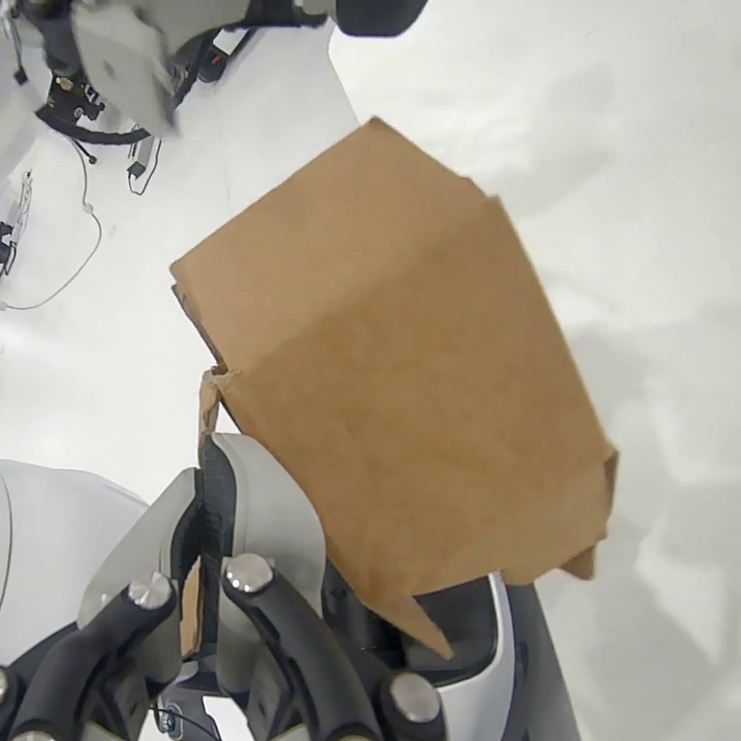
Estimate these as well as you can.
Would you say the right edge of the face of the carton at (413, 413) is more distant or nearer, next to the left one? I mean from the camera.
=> more distant
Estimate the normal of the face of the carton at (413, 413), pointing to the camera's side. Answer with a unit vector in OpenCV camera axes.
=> (0.33, -0.04, -0.94)
